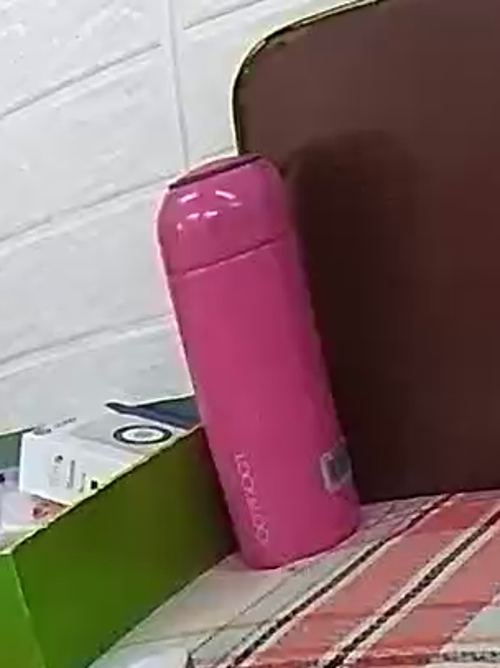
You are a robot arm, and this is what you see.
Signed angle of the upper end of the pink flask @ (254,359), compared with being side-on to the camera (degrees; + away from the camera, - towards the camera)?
-10
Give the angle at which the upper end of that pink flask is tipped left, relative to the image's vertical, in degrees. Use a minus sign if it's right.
14
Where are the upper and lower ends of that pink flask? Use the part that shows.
(212,163) and (309,555)
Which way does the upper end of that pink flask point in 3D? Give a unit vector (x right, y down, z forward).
(-0.29, -0.94, -0.15)
